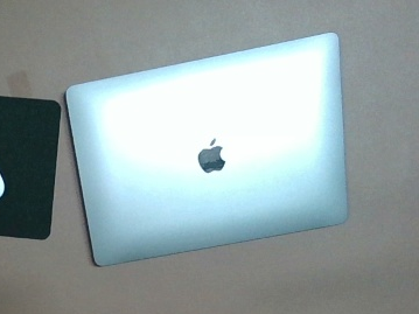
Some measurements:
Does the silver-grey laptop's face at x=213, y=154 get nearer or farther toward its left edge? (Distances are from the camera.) Nearer
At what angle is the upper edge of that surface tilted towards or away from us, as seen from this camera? Away by 3°
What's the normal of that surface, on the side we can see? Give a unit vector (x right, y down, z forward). (0.29, -0.05, -0.96)
